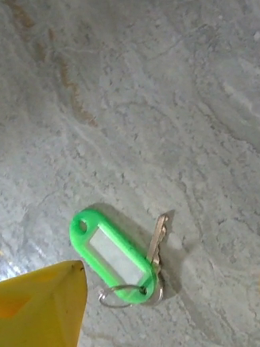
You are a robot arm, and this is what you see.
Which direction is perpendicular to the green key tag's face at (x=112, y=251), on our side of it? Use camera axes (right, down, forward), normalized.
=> x=-0.54, y=0.25, z=-0.80
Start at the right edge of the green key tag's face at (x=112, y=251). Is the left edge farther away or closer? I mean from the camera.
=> farther away
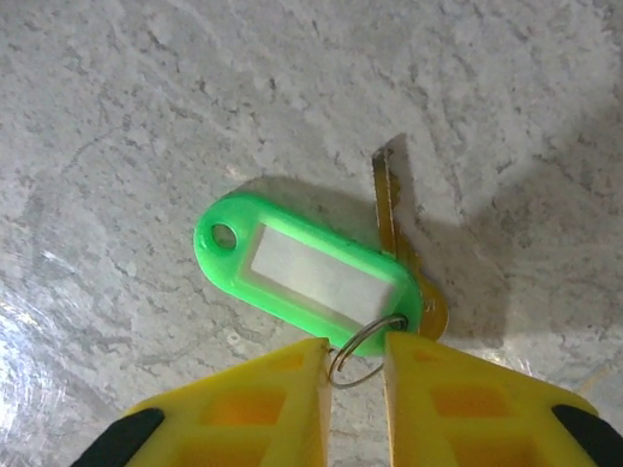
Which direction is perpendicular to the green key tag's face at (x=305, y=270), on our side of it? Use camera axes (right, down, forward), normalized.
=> x=-0.26, y=0.34, z=-0.90
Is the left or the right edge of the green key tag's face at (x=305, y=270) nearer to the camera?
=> right
